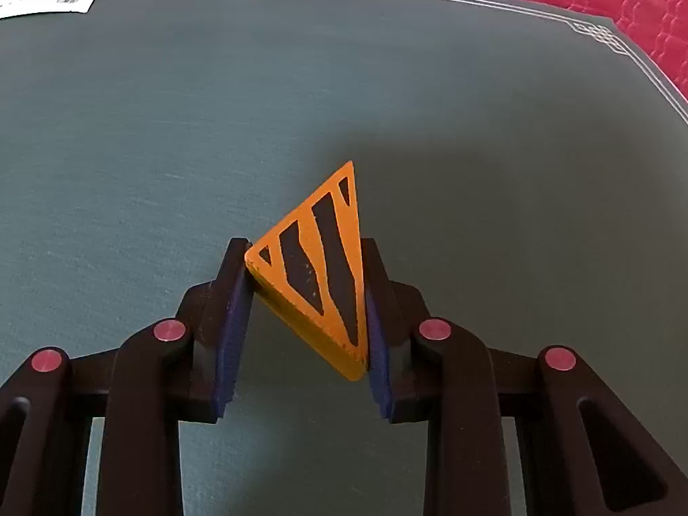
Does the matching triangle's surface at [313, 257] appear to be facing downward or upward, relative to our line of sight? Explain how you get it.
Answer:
Normal (right, down, forward): x=0.14, y=-0.40, z=-0.91
Result: upward
